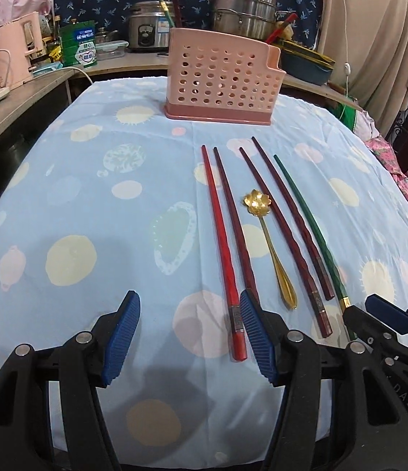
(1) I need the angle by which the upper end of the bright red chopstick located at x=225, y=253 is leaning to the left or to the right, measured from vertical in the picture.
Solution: left by 10 degrees
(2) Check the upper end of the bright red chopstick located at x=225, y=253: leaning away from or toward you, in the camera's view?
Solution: away
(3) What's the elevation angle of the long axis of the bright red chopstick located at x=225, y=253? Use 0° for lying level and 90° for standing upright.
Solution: 0 degrees
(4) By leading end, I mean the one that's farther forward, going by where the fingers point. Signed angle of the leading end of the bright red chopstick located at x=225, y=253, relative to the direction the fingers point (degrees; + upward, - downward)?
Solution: 40
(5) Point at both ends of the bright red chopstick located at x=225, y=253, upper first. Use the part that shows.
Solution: x=203, y=145 and x=241, y=361
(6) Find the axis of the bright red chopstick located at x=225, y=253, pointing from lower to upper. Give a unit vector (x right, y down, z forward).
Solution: x=-0.11, y=-0.82, z=0.56
